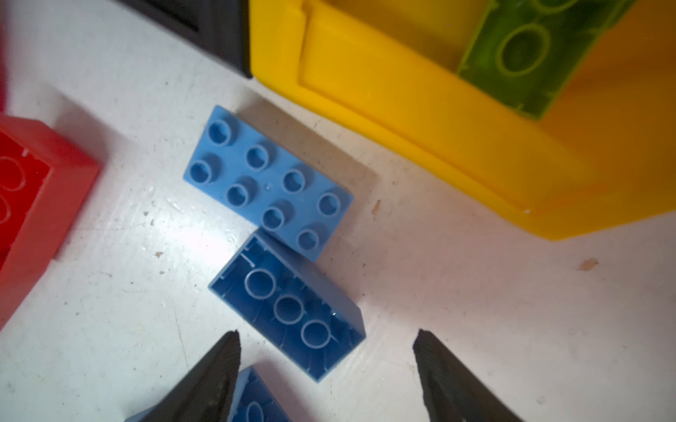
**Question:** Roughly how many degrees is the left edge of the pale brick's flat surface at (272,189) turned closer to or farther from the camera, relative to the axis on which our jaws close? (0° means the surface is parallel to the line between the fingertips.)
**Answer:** farther from the camera by 1°

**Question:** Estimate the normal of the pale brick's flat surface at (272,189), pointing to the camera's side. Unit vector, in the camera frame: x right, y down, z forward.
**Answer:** [0.03, 0.21, -0.98]

